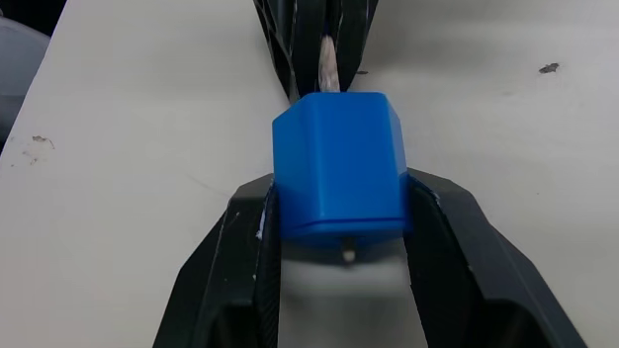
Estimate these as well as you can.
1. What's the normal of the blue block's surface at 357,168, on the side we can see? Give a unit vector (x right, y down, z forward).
x=0.16, y=-0.31, z=-0.94
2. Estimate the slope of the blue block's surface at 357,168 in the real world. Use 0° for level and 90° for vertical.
10°
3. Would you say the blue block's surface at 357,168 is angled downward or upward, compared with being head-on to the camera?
Up
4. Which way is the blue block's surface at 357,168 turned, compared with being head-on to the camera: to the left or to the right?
Right
